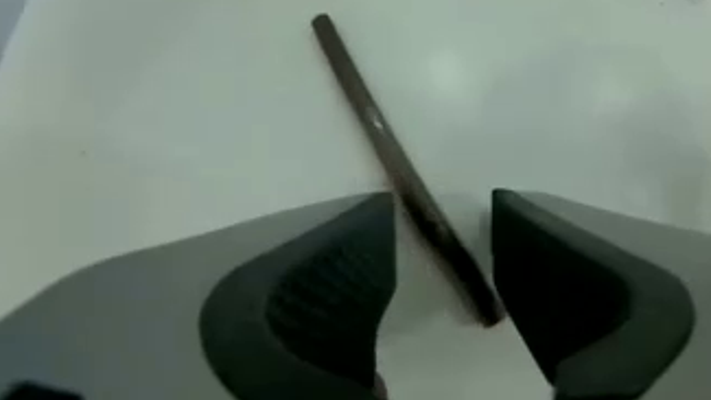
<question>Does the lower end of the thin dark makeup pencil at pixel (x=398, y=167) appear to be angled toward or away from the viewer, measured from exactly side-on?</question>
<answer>toward</answer>
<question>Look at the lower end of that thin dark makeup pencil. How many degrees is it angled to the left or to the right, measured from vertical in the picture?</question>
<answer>30 deg right</answer>
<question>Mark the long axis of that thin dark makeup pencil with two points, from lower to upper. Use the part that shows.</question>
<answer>(x=496, y=323) and (x=319, y=16)</answer>
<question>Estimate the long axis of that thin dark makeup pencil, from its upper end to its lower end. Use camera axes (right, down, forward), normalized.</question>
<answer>[0.46, 0.88, -0.09]</answer>
